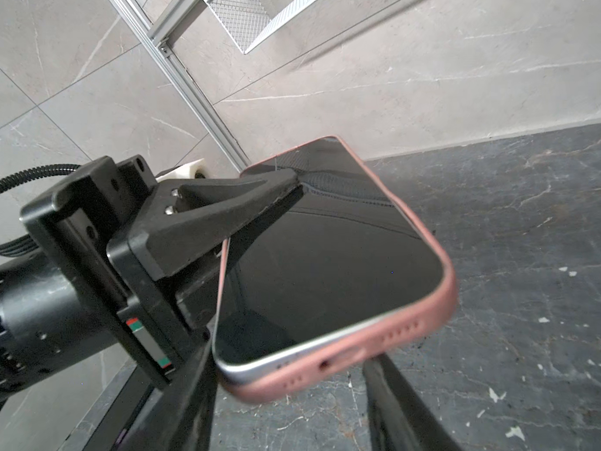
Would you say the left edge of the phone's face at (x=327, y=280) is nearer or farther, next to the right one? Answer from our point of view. Farther
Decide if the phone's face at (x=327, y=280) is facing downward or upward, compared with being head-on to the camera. Up
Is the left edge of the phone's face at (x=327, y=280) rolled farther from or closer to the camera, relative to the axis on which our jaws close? Farther
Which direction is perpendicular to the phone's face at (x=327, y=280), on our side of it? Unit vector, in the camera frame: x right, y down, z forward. [-0.34, -0.79, -0.50]
